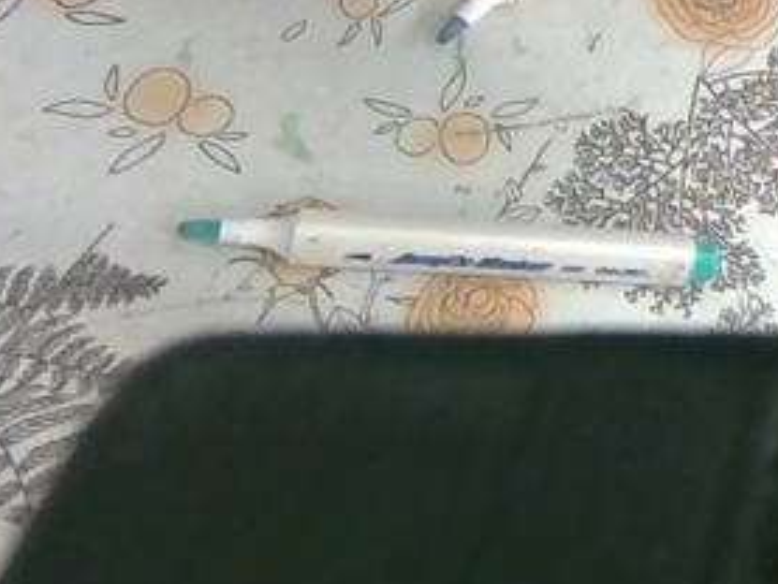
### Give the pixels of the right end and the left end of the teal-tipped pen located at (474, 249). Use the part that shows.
(723, 264) and (176, 232)

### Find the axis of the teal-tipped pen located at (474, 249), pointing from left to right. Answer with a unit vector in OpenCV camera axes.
[0.99, 0.12, 0.02]

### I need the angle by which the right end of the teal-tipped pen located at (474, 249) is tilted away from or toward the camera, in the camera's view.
4° away from the camera

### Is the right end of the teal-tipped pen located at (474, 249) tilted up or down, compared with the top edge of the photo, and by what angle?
3° down

